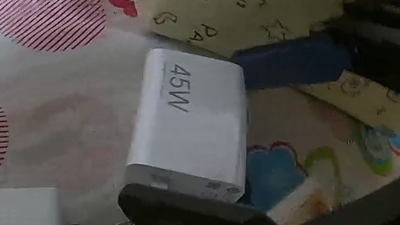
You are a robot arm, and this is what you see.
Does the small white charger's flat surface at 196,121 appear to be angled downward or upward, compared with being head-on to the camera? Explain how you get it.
Normal (right, down, forward): [0.26, -0.52, -0.81]
Result: Upward
